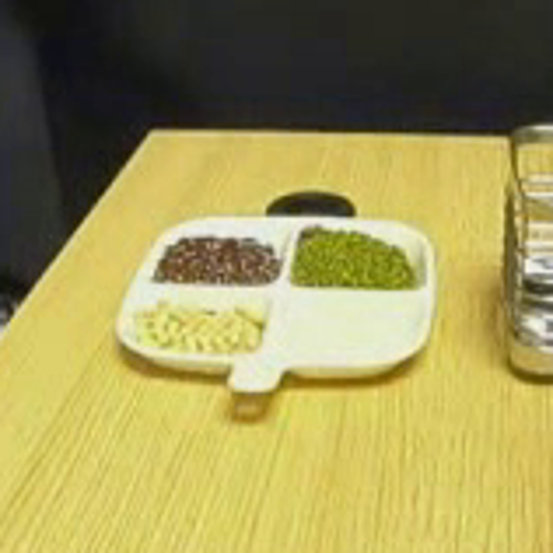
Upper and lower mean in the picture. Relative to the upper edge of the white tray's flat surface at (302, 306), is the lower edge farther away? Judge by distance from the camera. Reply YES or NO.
NO
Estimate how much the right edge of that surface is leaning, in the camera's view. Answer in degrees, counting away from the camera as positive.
-1
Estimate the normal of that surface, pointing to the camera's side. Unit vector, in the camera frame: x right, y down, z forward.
x=-0.02, y=-0.85, z=-0.53
